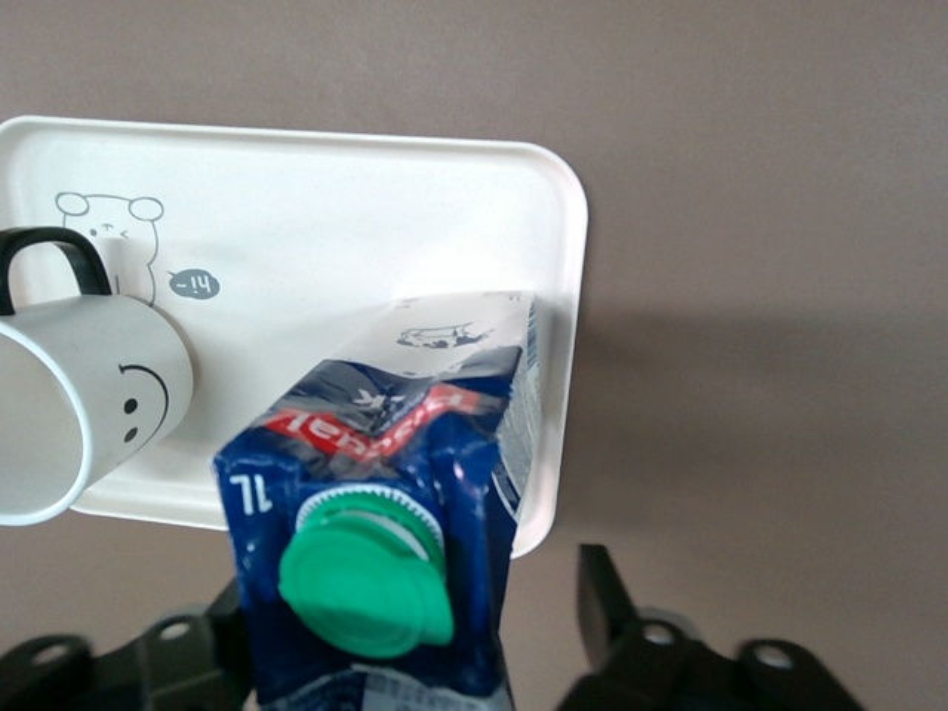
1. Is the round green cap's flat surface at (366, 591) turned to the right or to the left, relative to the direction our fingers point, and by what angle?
8 degrees left
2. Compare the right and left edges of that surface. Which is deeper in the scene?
left
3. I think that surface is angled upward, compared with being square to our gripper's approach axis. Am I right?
no
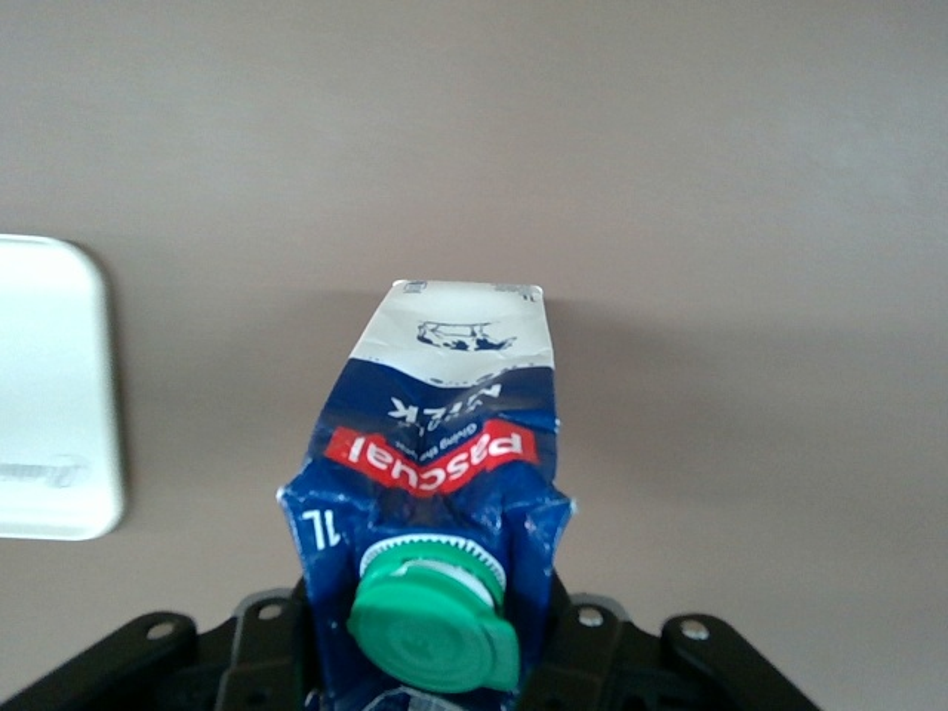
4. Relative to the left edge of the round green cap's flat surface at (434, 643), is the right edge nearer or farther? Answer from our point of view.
nearer
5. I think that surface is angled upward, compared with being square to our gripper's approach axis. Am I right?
no
